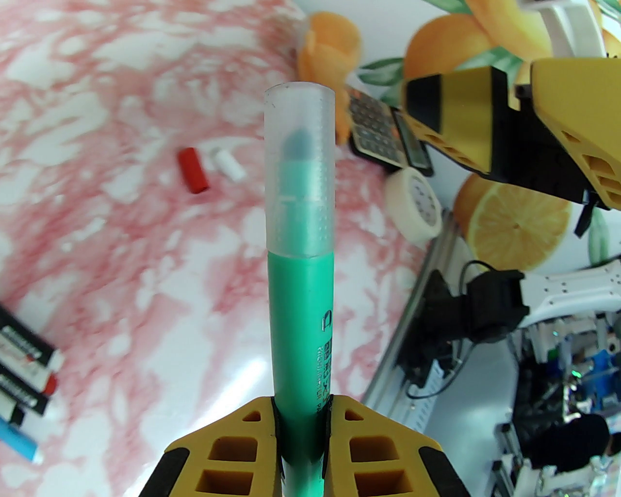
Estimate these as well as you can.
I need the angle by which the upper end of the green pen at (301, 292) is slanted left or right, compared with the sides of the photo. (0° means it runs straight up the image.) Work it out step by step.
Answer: Ends: upper (302, 82); lower (299, 496)
Result: 0°
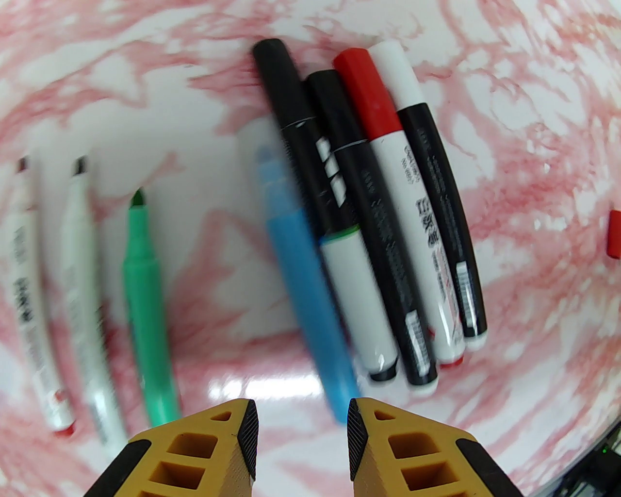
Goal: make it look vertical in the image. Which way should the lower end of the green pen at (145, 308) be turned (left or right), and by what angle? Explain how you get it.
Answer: Ends: lower (167, 425); upper (138, 189)
Result: turn it 7° left
